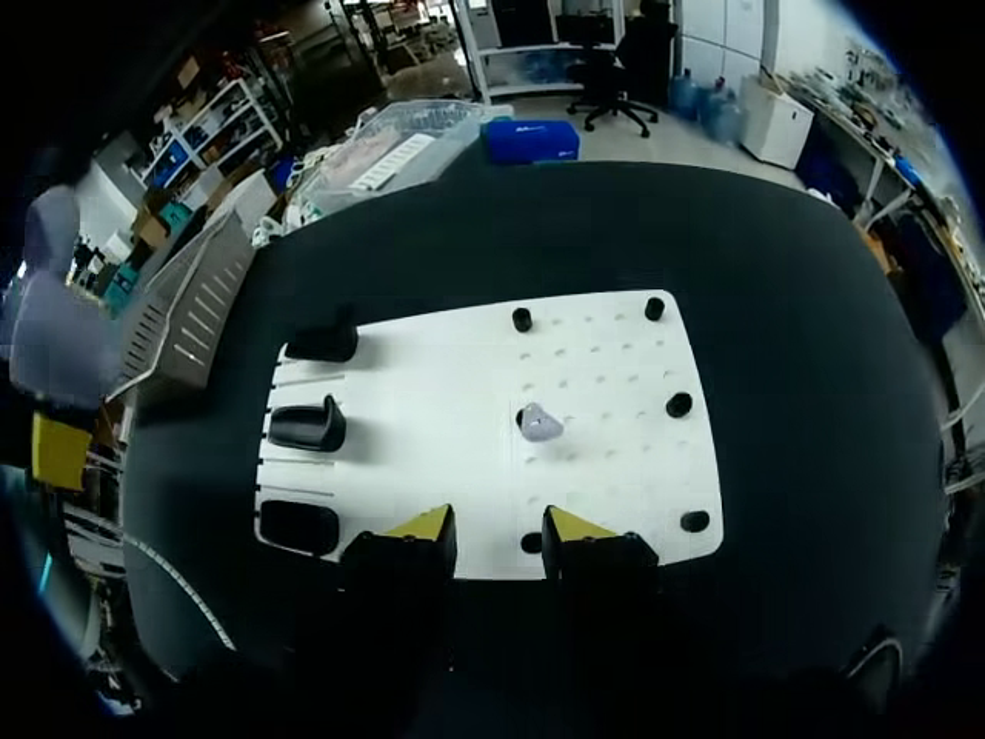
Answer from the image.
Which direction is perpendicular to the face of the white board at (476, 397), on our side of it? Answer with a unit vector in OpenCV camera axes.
x=-0.19, y=-0.42, z=-0.89
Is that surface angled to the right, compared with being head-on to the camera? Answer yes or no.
No
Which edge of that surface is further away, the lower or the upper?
The upper edge
